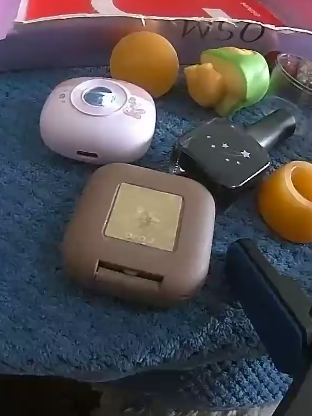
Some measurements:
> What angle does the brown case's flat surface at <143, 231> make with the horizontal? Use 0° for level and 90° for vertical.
1°
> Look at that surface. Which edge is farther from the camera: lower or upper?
The upper edge
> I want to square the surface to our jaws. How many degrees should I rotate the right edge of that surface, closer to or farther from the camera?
Turn it farther from the camera by 1°
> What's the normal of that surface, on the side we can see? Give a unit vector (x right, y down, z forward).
x=0.15, y=-0.55, z=-0.82
